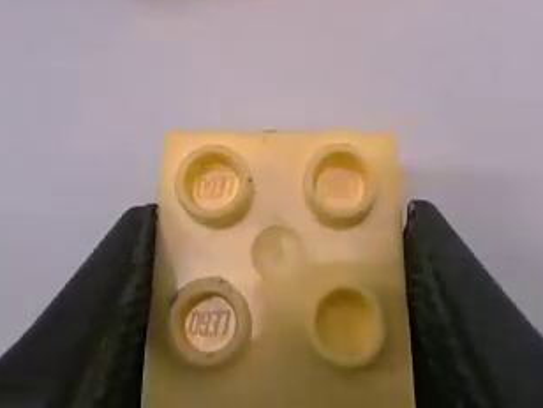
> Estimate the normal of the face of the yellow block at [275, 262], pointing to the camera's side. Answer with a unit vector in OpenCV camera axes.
[-0.06, -0.13, -0.99]
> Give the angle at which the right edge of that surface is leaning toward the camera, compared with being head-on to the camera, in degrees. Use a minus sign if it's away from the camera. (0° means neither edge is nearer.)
3
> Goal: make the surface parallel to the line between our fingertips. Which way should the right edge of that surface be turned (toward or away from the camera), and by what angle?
turn it away from the camera by 2°
